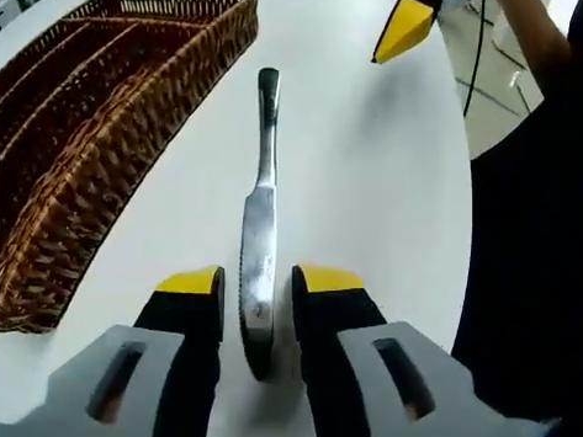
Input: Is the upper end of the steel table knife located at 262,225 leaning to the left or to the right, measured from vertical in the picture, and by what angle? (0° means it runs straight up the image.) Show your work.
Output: Ends: upper 270,68; lower 249,379
Result: 4 degrees to the right
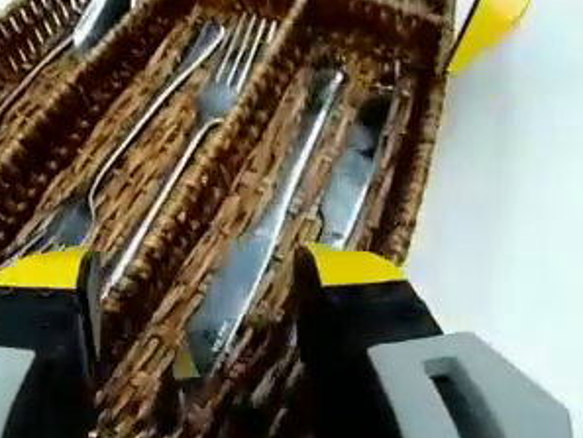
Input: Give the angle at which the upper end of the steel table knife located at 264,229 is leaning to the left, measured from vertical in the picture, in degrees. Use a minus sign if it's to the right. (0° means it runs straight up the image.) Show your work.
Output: Ends: upper 333,68; lower 181,381
Result: -26
